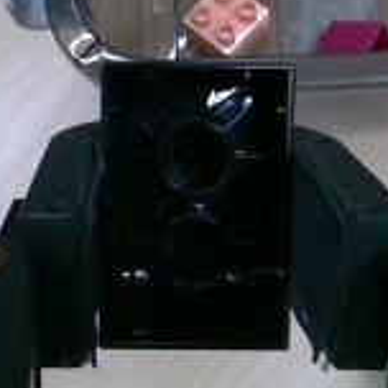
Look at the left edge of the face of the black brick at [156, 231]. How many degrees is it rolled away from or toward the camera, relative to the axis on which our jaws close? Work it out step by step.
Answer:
Normal (right, down, forward): [0.07, 0.07, -1.00]
Line between the fingertips: [1.00, 0.00, 0.09]
Result: away from the camera by 1°
